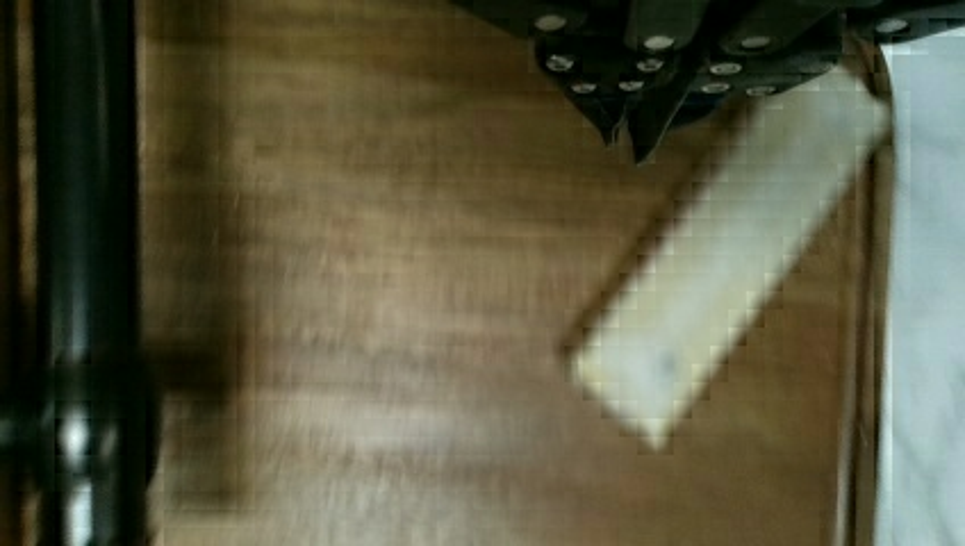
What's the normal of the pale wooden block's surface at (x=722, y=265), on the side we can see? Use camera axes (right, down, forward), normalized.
(0.02, -0.08, -1.00)
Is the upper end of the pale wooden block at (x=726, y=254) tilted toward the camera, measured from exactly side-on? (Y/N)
N
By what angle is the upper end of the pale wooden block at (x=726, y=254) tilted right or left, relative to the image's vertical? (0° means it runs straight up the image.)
Right by 35°.
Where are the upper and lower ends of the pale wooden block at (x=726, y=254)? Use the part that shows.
(x=852, y=74) and (x=612, y=415)
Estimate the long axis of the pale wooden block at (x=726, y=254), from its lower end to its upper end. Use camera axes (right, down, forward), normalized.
(0.59, -0.80, 0.08)
